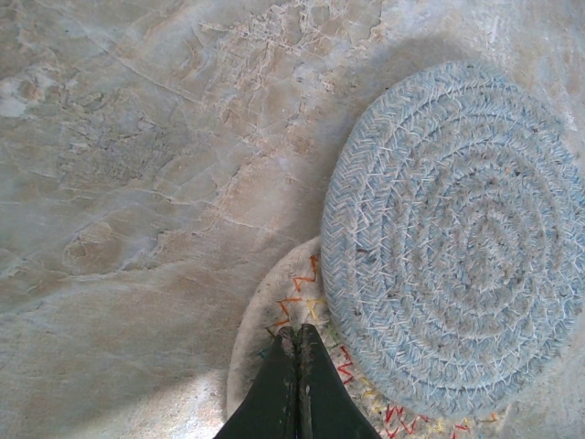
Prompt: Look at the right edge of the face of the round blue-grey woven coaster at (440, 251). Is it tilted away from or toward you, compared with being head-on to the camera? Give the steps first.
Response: Normal (right, down, forward): [0.39, 0.00, -0.92]
Result: Away

